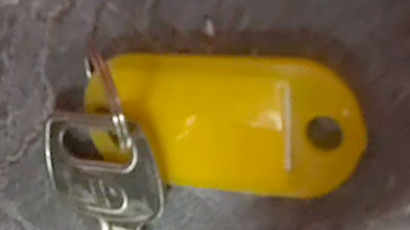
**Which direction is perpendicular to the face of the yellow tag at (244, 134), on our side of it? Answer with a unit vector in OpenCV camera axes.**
(-0.33, 0.35, -0.87)

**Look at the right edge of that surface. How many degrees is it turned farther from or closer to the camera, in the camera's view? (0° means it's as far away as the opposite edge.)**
18° closer

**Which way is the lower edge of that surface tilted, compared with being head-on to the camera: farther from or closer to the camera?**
Farther

